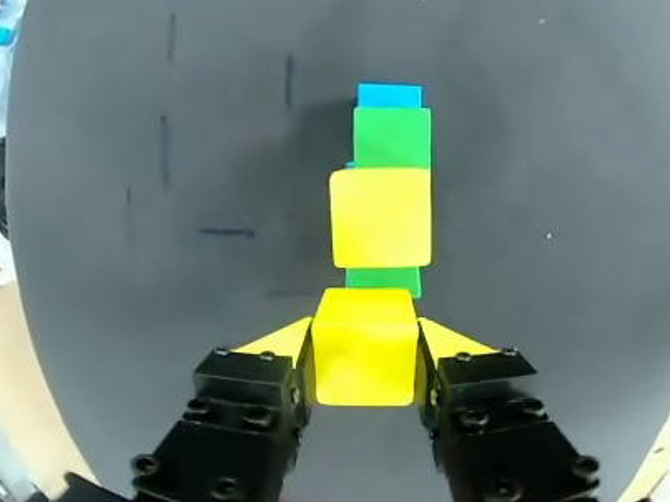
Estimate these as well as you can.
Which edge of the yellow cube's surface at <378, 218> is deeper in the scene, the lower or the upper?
Lower
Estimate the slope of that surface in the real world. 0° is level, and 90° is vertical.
2 deg
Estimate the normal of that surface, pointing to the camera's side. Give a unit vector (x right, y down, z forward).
[-0.11, 0.28, -0.96]
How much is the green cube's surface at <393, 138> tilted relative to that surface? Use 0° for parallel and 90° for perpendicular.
2 deg
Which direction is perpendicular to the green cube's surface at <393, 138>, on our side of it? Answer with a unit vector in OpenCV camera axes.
[-0.09, 0.24, -0.97]
